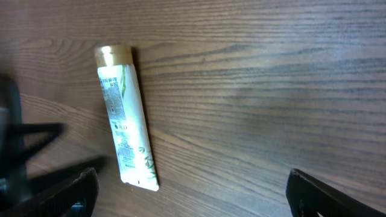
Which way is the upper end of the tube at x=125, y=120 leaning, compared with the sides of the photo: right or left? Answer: left
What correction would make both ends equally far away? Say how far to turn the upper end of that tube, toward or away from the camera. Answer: turn it away from the camera by 14°
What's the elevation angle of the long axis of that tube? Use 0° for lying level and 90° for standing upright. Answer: 7°
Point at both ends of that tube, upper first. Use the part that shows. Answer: x=107, y=45 and x=144, y=195
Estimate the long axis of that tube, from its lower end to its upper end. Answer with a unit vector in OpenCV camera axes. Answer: [-0.16, -0.96, -0.22]
